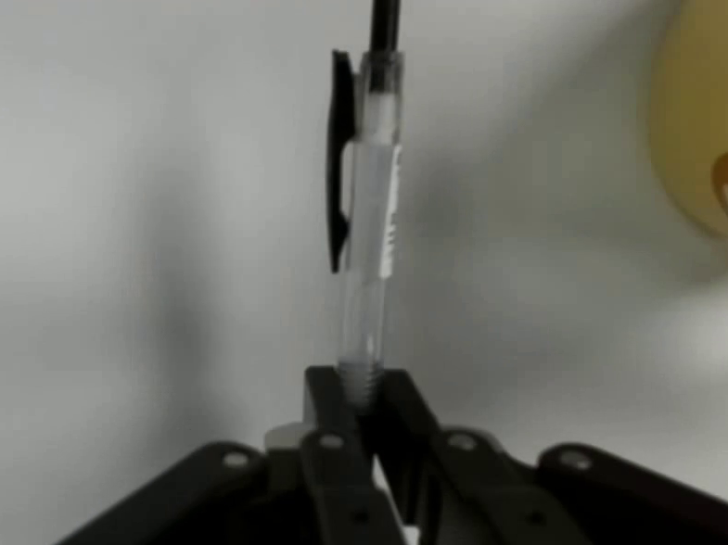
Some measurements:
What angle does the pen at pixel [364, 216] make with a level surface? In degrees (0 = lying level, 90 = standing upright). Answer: 0 degrees
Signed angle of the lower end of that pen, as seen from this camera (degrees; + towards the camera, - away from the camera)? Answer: -12
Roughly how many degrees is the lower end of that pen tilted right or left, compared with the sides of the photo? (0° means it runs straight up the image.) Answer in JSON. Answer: {"direction": "left", "degrees": 2}
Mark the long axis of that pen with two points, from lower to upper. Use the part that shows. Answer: [358, 410] and [370, 0]
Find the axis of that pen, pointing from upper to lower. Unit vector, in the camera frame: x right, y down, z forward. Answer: x=-0.02, y=0.96, z=0.26
